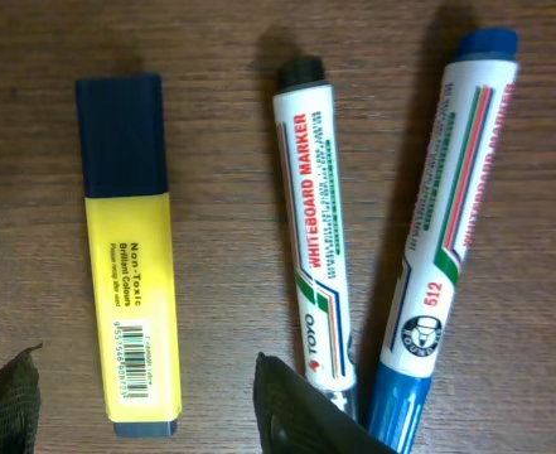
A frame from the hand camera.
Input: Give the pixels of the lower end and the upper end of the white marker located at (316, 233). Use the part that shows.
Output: (332, 416) and (299, 57)
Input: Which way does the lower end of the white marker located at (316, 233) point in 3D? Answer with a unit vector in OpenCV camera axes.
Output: (0.10, 0.97, 0.24)
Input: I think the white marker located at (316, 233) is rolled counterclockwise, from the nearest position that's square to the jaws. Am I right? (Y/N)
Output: Y
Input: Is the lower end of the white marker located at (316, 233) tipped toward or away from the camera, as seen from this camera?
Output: Away
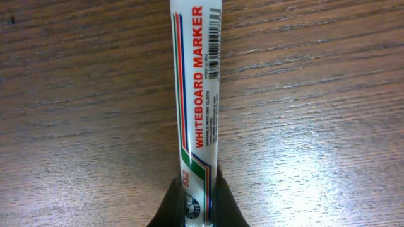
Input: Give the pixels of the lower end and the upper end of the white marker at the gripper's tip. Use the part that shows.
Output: (199, 226) and (196, 0)
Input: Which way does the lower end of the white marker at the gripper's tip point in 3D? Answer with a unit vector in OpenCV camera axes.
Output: (0.01, 0.94, 0.34)
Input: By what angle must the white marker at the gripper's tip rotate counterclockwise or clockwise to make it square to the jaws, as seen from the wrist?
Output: Turn it 1 degree clockwise
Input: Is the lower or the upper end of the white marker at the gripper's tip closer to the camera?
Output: Upper
